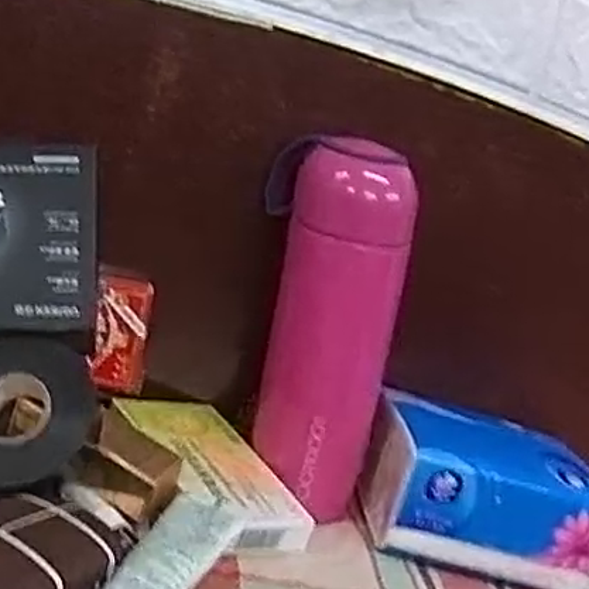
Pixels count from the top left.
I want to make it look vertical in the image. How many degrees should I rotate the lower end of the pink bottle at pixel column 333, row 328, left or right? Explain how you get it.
Ends: lower column 296, row 517; upper column 359, row 138
Result: Turn it right by 9°.
